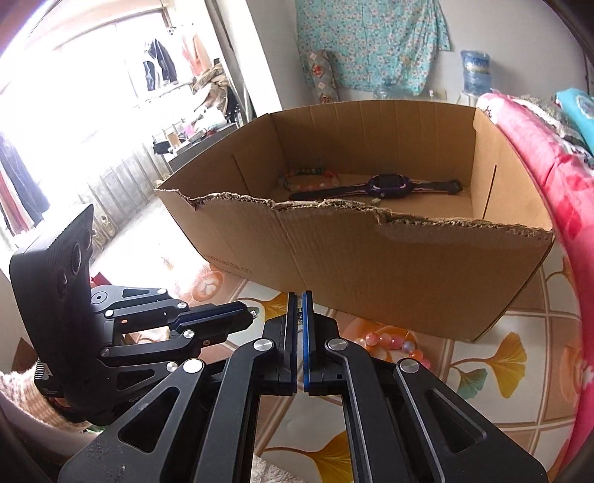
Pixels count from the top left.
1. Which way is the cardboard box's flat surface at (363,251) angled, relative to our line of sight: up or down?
down
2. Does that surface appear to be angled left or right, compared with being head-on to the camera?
left
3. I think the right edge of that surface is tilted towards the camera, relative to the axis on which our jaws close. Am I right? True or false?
true
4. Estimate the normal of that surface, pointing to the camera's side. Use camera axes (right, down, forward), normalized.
x=-0.46, y=0.71, z=-0.53
